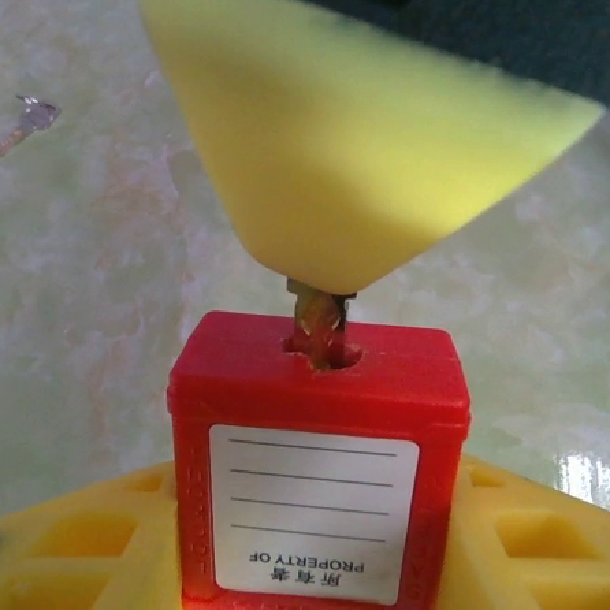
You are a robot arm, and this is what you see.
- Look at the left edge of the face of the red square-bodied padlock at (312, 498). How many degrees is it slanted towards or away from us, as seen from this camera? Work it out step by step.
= Normal (right, down, forward): [-0.08, 0.34, -0.94]
Result: Away from us by 5°.
